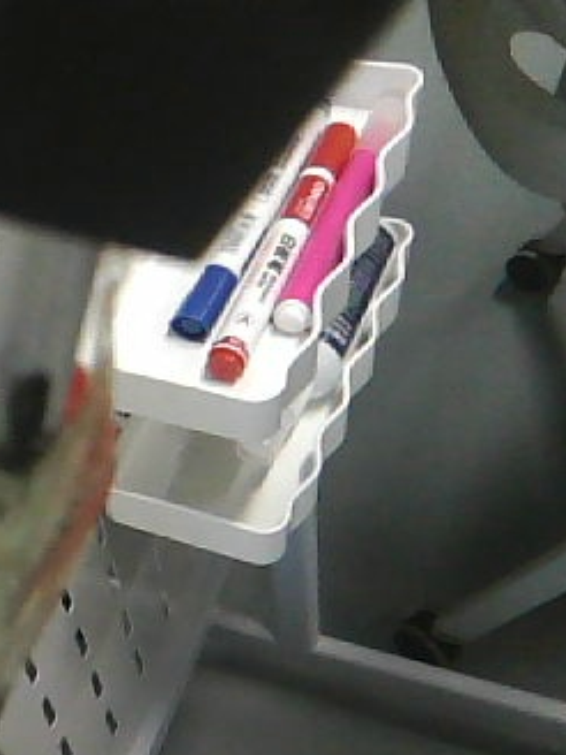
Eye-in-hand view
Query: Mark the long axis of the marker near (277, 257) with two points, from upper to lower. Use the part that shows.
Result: (343, 124) and (216, 380)
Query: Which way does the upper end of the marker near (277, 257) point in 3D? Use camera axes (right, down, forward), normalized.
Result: [0.30, -0.71, 0.63]
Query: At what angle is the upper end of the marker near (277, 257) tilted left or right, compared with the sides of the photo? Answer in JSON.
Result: {"direction": "right", "degrees": 26}
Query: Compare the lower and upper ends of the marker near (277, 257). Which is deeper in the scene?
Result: upper
